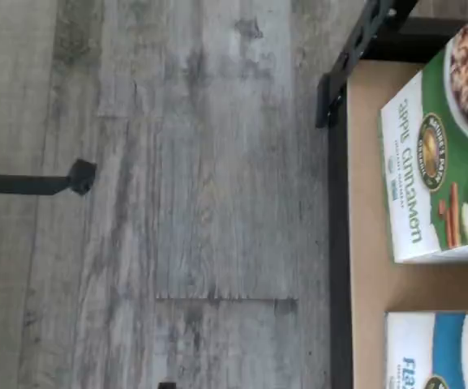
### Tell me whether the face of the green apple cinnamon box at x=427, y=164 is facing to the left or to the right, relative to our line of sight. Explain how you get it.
Normal (right, down, forward): [-1.00, 0.00, -0.10]
Result: Left

